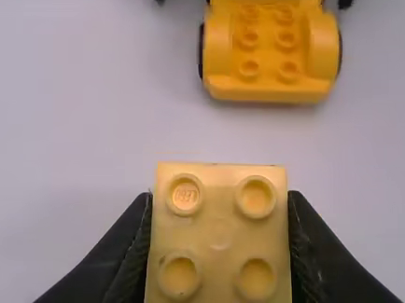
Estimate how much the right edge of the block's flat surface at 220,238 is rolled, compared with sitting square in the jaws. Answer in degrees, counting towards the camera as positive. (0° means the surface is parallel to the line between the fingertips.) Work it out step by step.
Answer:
Normal (right, down, forward): [-0.05, -0.21, -0.98]
Line between the fingertips: [1.00, 0.00, -0.03]
Result: 2
